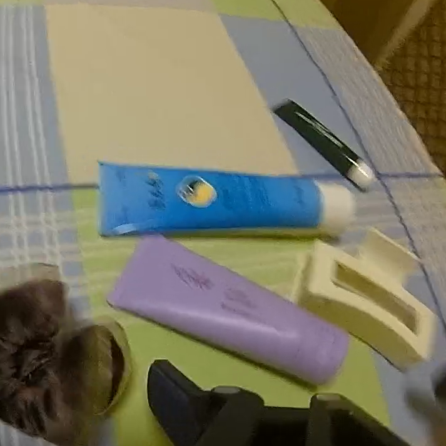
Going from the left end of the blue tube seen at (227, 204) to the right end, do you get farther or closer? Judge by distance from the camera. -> farther
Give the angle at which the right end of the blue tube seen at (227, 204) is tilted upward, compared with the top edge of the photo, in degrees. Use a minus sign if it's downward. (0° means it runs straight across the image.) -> -2
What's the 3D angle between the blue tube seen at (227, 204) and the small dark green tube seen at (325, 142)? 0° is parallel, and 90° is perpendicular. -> 51°
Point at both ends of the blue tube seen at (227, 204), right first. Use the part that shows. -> (356, 211) and (97, 200)
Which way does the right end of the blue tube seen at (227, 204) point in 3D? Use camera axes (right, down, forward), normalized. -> x=0.97, y=0.03, z=0.23
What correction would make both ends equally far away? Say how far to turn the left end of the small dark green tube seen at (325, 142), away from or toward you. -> turn it toward me by 11°
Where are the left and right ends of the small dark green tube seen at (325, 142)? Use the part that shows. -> (278, 100) and (369, 185)
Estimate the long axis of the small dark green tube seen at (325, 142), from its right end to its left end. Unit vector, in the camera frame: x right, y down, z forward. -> x=-0.68, y=-0.70, z=0.24
